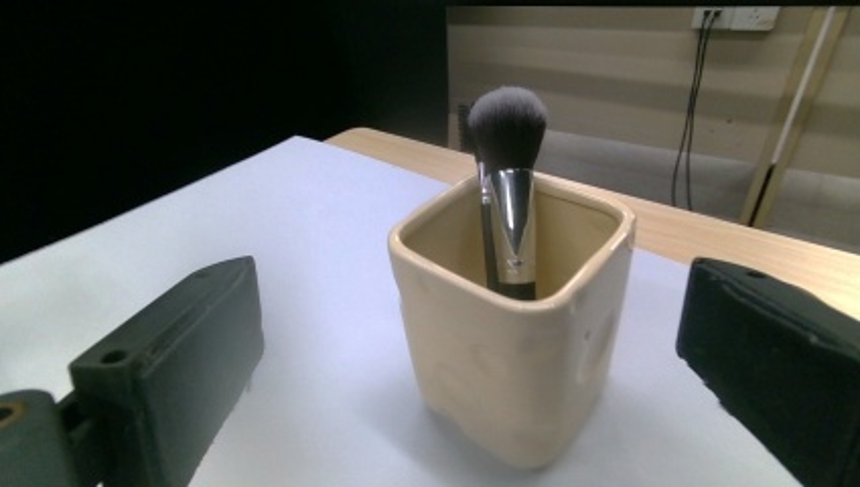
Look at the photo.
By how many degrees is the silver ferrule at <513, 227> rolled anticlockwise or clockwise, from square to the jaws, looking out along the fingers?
5 degrees anticlockwise
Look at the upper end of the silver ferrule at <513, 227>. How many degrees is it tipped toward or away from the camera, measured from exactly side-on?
0 degrees
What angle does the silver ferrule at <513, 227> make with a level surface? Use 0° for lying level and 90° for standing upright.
54 degrees
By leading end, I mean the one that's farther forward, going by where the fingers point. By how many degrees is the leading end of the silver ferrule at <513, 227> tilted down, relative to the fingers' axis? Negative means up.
-73
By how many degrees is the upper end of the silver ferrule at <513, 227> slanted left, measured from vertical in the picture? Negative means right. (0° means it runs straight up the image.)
5
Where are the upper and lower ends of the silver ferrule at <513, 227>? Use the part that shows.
<508, 170> and <518, 283>
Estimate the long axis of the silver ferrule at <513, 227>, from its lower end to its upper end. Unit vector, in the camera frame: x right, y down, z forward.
[-0.09, -1.00, -0.01]
